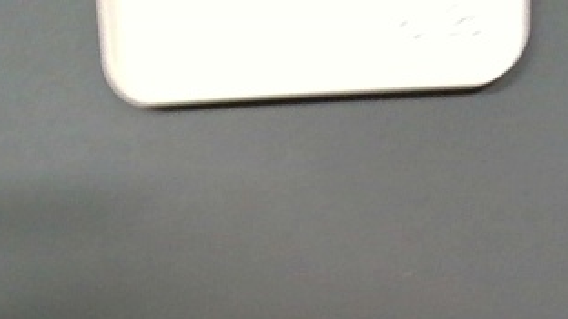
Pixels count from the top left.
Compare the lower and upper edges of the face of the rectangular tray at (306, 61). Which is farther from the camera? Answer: Upper
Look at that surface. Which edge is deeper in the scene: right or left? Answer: Left
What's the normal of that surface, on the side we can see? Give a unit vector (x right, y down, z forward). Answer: (-0.24, -0.19, -0.95)
